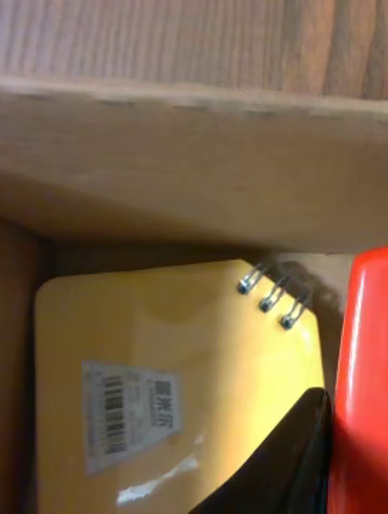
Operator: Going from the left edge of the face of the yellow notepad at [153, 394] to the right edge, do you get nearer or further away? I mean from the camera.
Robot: nearer
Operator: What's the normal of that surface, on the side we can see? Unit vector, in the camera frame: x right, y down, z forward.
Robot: (-0.19, -0.17, -0.97)
